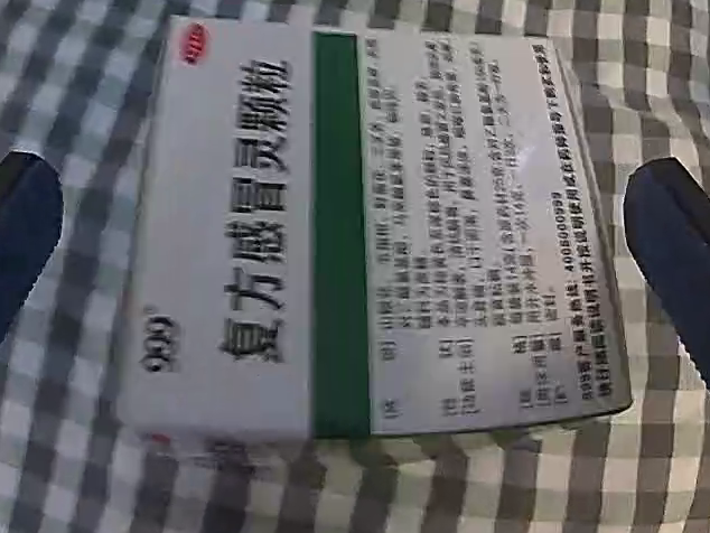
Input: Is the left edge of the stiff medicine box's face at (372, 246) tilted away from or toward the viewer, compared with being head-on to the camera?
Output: Toward.
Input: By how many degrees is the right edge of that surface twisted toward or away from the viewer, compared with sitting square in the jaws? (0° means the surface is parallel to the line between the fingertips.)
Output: Away by 5 degrees.
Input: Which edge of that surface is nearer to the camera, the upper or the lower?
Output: Lower.
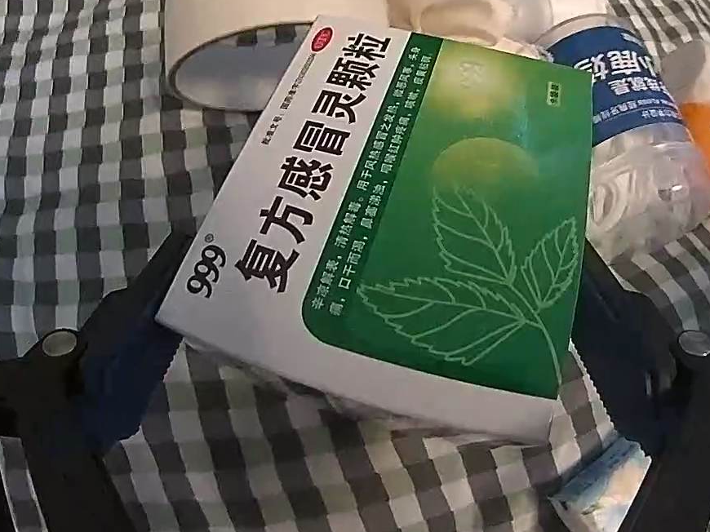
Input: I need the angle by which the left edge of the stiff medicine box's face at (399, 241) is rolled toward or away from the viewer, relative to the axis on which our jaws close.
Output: Away by 4 degrees.
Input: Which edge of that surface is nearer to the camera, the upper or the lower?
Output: Lower.
